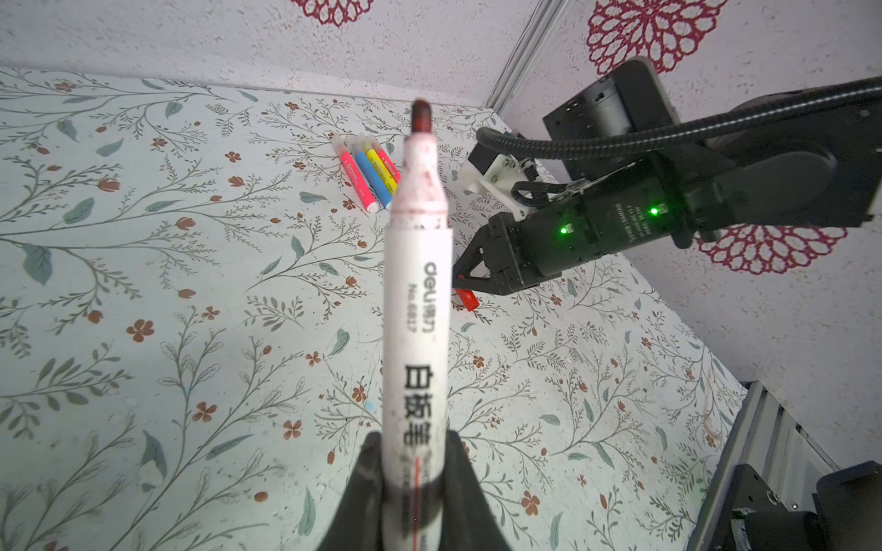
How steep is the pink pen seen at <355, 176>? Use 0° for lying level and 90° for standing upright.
1 degree.
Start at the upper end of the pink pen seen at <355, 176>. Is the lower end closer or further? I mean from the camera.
Closer.
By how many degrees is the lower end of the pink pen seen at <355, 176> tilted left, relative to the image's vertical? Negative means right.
-28
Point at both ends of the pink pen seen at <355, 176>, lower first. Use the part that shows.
<374, 213> and <334, 135>
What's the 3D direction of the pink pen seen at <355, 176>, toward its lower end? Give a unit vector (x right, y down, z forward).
[0.49, 0.81, -0.34]
